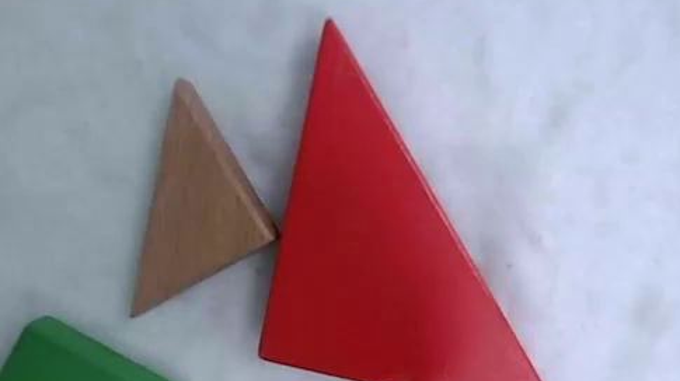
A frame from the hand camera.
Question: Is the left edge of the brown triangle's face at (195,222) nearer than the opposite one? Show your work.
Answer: Normal (right, down, forward): (-0.23, 0.01, -0.97)
Result: no

